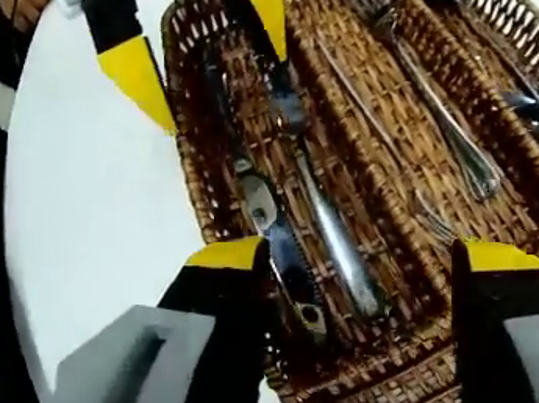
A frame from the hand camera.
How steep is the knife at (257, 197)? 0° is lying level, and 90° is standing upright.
0°
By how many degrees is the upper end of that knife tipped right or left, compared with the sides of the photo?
left by 23°
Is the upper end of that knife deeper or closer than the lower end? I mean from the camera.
deeper
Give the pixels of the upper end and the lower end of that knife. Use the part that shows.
(205, 47) and (329, 338)
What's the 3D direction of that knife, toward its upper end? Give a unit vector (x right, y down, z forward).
(-0.37, -0.87, 0.31)
